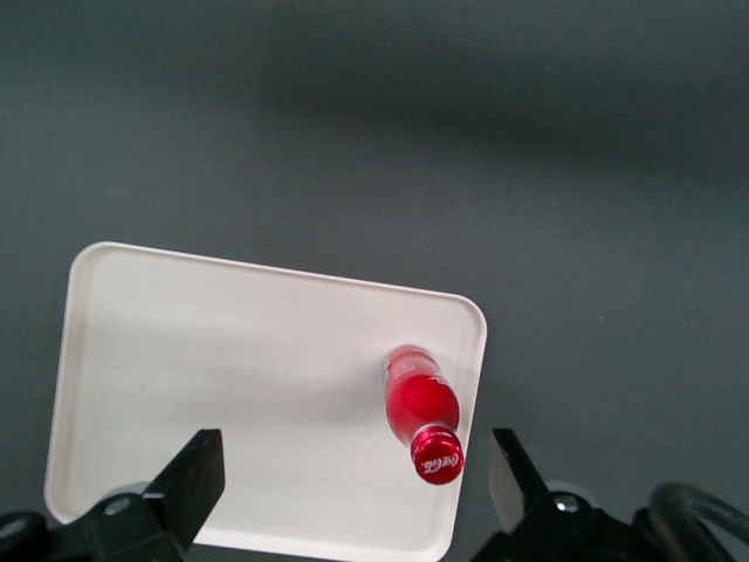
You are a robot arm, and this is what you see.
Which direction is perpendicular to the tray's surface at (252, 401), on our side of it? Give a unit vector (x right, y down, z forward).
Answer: (0.05, 0.06, -1.00)
